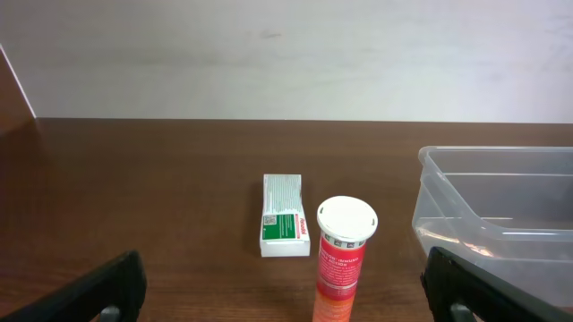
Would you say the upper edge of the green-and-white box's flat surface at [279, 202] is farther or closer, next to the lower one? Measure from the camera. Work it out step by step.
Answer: Normal (right, down, forward): (0.00, -0.85, -0.52)
Result: Farther
